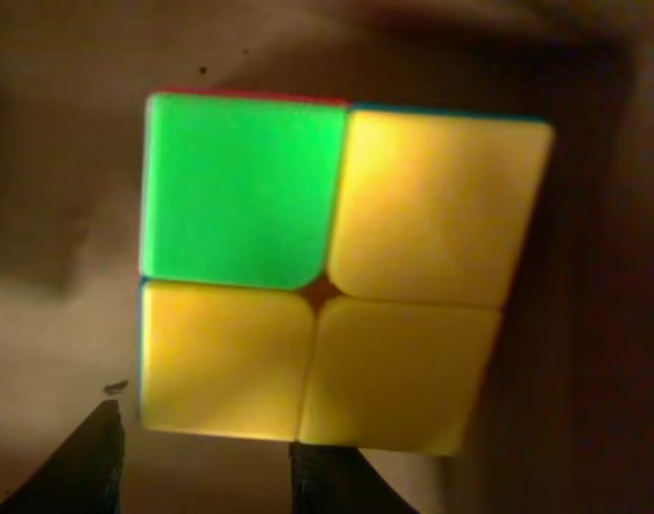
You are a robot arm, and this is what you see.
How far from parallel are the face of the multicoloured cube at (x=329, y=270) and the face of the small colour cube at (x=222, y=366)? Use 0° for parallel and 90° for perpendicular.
2 deg
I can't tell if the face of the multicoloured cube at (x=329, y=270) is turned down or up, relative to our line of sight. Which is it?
down
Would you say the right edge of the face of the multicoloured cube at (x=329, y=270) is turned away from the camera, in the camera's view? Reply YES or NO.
YES
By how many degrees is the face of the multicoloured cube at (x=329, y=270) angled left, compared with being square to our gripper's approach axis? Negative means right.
3
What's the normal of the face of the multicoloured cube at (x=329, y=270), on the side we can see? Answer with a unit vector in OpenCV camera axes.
[0.22, 0.28, -0.94]
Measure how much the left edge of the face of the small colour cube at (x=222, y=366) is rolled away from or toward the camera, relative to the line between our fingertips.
away by 4 deg
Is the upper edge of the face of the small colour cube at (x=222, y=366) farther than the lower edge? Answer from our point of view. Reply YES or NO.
NO
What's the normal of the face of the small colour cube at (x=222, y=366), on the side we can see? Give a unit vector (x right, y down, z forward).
[0.19, 0.30, -0.94]
